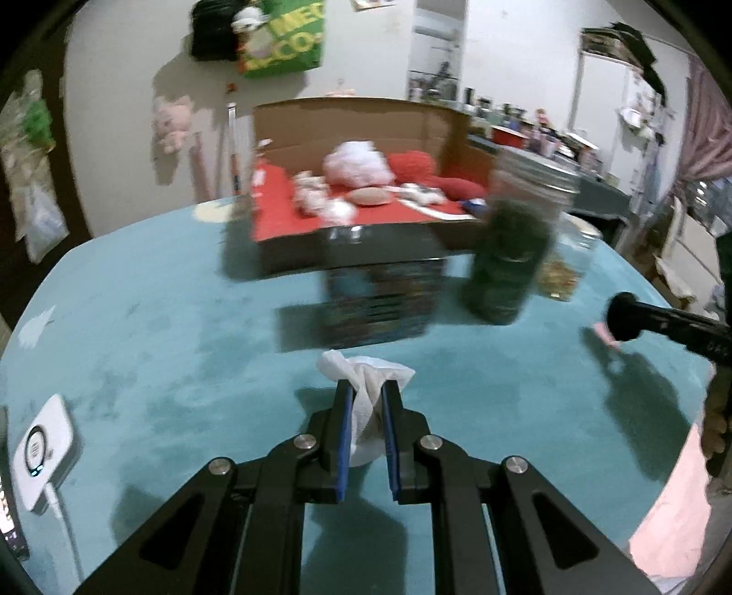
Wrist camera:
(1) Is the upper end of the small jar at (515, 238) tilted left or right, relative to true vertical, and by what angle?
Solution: 2 degrees left.
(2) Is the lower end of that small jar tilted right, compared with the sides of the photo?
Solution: No.
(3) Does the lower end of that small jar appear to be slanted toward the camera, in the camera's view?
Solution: No.
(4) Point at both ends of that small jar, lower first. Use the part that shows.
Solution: (485, 320) and (538, 155)
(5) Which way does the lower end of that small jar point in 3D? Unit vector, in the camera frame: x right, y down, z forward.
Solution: (-0.05, 0.79, 0.61)
